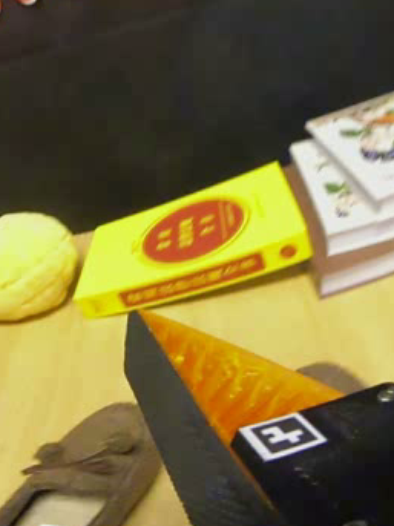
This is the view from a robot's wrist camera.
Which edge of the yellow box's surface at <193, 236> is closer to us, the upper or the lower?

lower

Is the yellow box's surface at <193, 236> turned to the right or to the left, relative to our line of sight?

left

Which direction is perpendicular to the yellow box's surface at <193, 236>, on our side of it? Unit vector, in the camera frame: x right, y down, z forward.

x=-0.34, y=-0.72, z=-0.60

